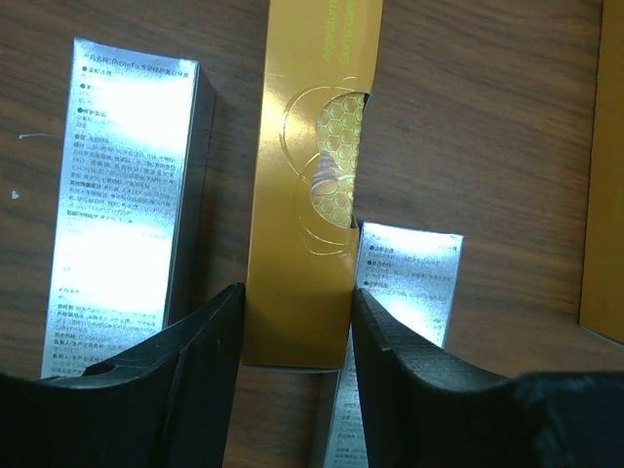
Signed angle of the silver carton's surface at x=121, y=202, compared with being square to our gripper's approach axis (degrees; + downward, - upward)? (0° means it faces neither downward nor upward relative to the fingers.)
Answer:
-43
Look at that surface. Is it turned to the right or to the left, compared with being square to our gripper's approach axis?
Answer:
right
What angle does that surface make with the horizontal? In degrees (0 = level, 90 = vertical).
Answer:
1°
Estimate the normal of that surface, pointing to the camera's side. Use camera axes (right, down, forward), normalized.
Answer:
[0.10, 0.08, -0.99]
